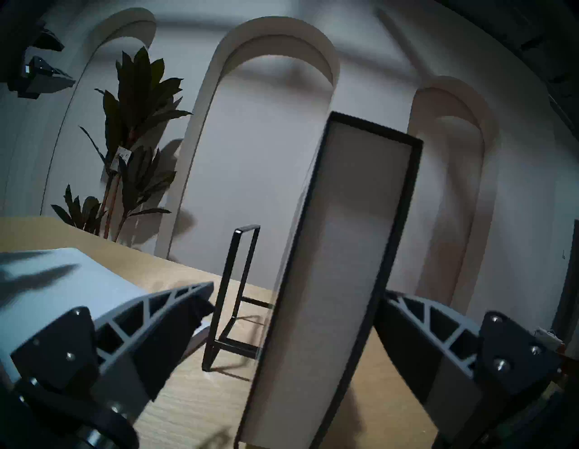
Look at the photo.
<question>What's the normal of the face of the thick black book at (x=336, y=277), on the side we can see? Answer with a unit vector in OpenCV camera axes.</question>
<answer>[0.00, 0.03, -1.00]</answer>
